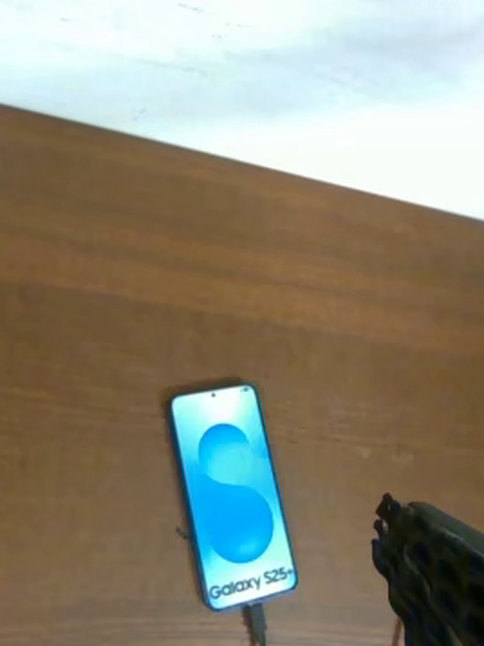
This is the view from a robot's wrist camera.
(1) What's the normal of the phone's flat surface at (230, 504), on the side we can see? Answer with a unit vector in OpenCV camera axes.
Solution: (0.42, -0.25, -0.87)
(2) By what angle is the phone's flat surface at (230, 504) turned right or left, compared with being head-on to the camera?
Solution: right by 24 deg
